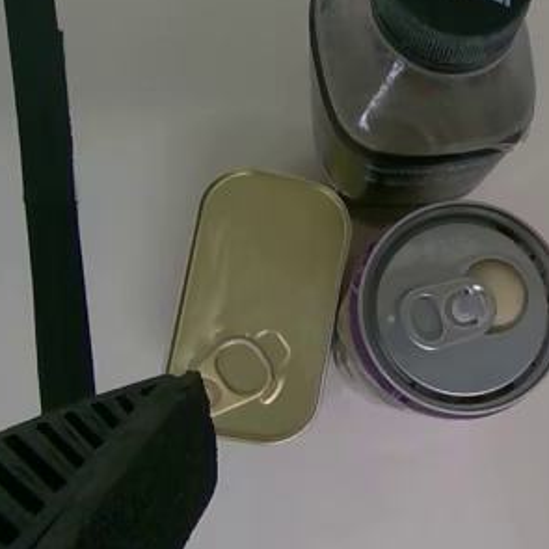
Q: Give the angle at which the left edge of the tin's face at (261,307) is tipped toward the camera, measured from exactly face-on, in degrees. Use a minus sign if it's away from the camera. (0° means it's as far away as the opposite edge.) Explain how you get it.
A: Normal (right, down, forward): x=-0.08, y=-0.13, z=-0.99
Result: -5
